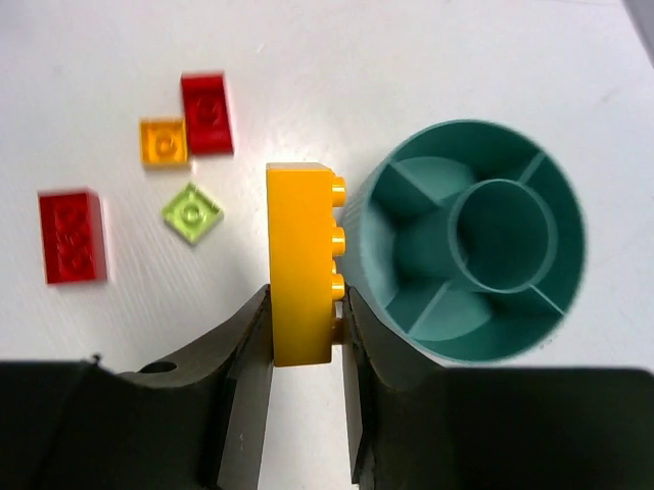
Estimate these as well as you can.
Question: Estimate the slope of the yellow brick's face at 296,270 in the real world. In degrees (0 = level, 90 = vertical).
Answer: 17 degrees.

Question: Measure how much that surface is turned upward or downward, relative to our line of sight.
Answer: 15 degrees down.

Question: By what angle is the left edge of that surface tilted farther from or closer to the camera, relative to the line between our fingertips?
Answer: 6 degrees closer.

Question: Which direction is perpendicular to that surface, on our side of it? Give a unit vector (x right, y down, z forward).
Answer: x=0.10, y=0.20, z=-0.97

